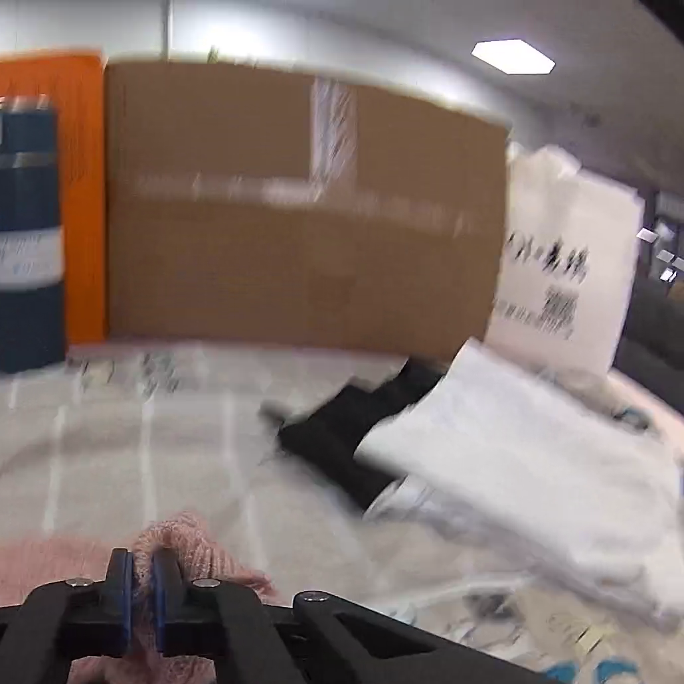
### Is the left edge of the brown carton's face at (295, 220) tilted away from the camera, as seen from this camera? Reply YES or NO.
NO

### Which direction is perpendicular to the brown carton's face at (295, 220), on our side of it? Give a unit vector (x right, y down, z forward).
[0.32, 0.33, -0.89]

